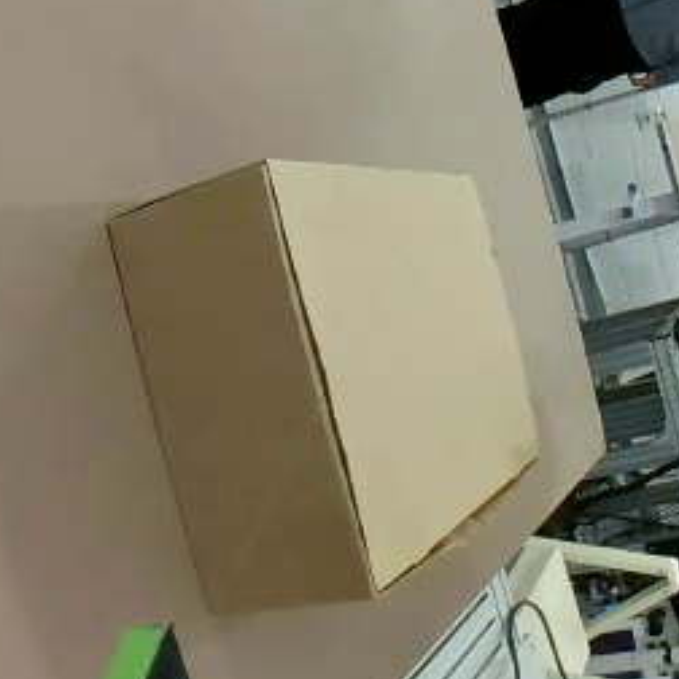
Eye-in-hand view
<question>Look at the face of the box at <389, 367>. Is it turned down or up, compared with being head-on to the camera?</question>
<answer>Up.</answer>
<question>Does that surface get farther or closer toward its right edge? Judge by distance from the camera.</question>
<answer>Farther.</answer>
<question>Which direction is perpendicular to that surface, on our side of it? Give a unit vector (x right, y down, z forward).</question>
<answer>x=0.86, y=-0.18, z=-0.48</answer>
